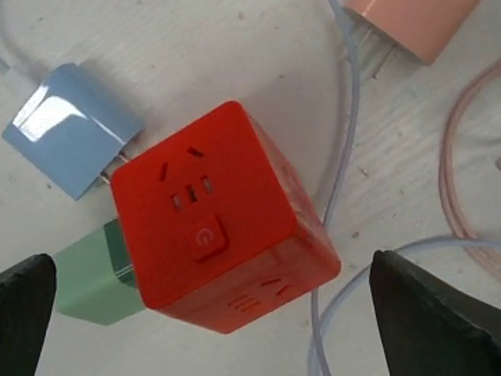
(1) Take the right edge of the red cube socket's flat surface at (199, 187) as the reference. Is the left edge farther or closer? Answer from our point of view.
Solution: Farther
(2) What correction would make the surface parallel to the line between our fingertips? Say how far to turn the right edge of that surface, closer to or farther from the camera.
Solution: Turn it farther from the camera by 22 deg
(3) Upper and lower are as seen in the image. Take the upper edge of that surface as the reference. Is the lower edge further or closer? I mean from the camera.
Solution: Closer
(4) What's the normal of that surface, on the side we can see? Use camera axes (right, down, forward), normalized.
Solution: x=-0.35, y=-0.34, z=-0.87
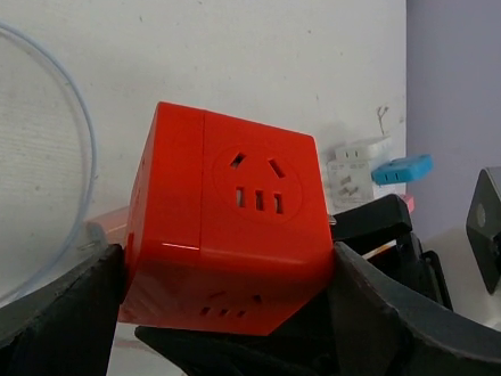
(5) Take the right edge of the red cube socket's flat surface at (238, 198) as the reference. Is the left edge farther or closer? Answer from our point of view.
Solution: Closer
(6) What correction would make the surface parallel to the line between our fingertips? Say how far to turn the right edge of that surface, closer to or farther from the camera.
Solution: Turn it closer to the camera by 20 deg
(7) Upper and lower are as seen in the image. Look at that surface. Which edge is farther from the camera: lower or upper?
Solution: Upper
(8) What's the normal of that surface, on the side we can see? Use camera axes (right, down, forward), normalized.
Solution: x=0.36, y=-0.54, z=-0.76
